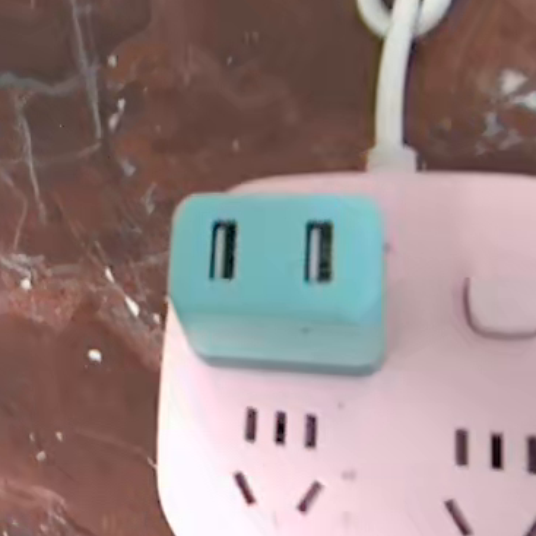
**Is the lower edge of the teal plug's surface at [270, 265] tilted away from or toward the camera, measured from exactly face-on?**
Toward.

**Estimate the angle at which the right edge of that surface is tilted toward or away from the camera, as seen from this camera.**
Toward by 4 deg.

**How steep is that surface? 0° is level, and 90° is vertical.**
1 deg.

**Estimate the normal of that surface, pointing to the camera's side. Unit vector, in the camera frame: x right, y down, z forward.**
x=-0.07, y=-0.33, z=-0.94

